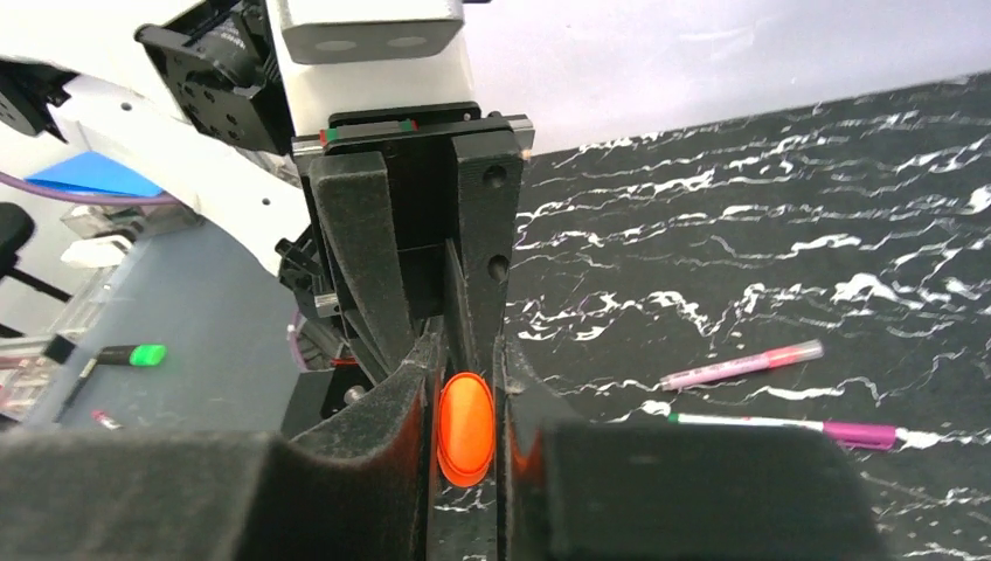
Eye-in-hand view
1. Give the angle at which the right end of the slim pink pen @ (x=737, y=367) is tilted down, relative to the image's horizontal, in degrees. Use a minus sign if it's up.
-13
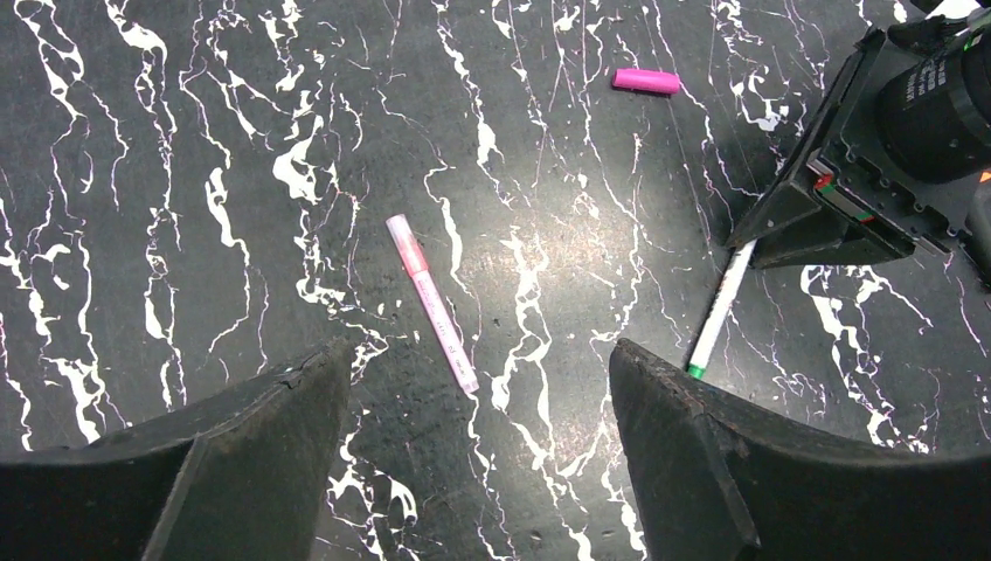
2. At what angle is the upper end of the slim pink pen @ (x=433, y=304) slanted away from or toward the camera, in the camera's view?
4 degrees away.
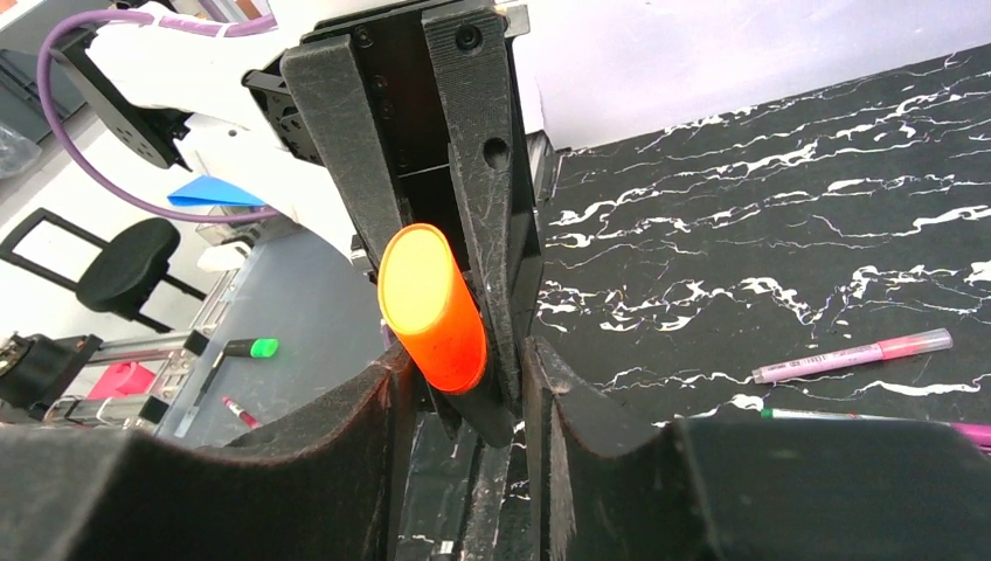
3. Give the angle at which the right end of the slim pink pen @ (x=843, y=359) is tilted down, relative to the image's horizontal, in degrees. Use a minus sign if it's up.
-12
